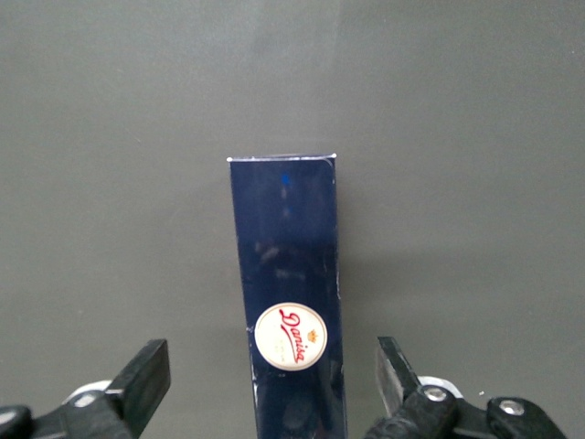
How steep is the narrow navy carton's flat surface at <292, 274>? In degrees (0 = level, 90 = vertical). 2 deg
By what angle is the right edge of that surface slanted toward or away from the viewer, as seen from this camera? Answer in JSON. {"direction": "toward", "degrees": 3}
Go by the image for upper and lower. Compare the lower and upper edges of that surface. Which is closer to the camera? the upper edge
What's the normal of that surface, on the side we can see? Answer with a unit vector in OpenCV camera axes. x=-0.05, y=0.20, z=-0.98
